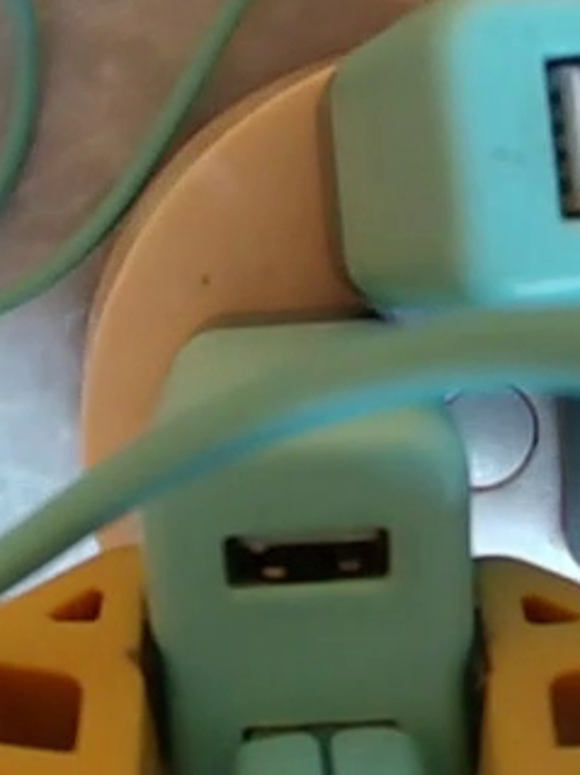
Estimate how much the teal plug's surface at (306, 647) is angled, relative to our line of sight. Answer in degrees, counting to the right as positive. 2
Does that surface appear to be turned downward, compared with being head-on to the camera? yes
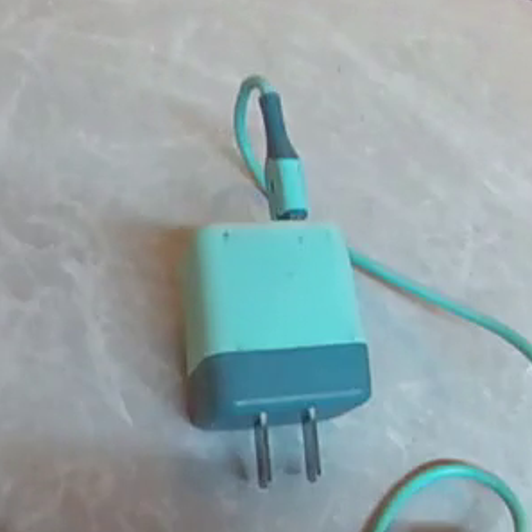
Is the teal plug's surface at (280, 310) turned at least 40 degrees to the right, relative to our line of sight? no
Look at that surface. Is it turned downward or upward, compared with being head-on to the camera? up
